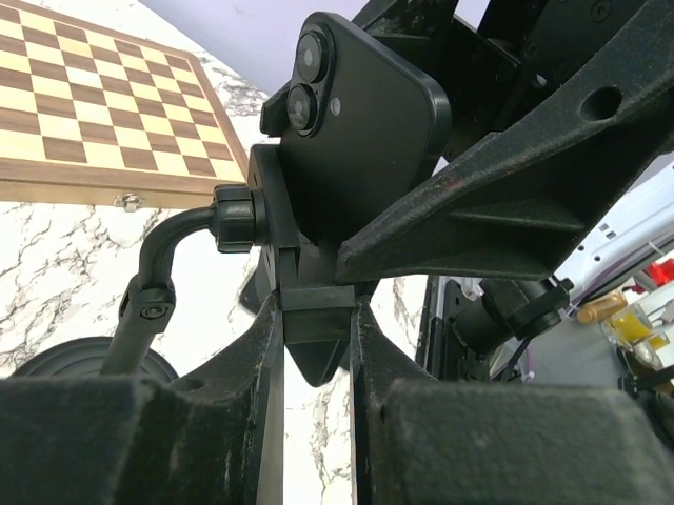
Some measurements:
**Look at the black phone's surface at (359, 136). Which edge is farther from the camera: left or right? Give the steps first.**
Normal (right, down, forward): (-0.81, 0.23, -0.54)
Result: the left edge

